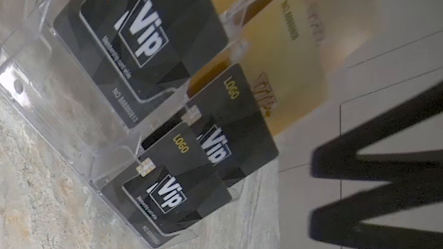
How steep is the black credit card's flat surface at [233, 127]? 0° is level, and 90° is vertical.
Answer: 38 degrees.
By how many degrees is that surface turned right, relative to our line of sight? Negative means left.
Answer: 47
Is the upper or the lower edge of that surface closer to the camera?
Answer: Upper.
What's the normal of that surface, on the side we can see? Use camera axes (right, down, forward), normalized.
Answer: (0.70, 0.22, -0.68)
